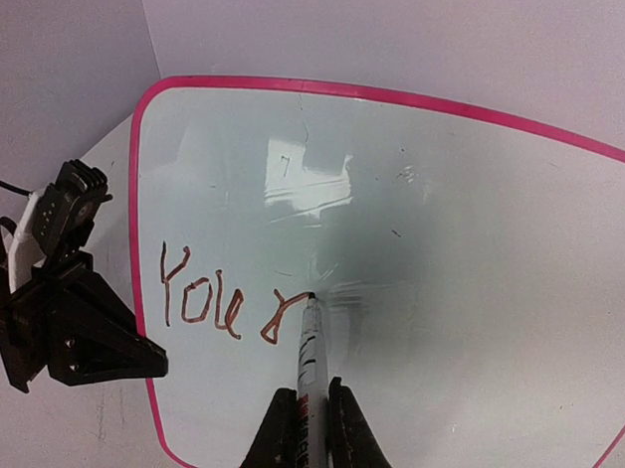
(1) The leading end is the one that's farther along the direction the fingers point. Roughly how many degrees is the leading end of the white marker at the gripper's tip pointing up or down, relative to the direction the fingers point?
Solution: 18 degrees down.
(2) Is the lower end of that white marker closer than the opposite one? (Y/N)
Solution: Y
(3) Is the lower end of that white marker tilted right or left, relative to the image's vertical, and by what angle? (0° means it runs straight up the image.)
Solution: 0 degrees.
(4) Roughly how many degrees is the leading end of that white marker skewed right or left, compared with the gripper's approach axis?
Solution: 0 degrees.
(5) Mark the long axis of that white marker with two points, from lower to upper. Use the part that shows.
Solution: 313,467 and 312,293
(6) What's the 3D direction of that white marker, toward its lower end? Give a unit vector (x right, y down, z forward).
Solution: (0.00, 0.16, -0.99)
